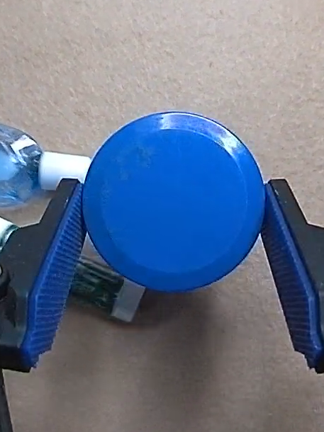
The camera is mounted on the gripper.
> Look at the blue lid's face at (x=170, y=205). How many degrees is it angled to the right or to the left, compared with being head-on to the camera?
to the left by 2 deg
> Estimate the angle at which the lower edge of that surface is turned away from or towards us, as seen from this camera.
away from us by 3 deg
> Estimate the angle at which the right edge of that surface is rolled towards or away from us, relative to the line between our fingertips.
towards us by 2 deg
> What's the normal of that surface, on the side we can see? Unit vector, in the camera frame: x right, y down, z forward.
[-0.05, 0.07, -1.00]
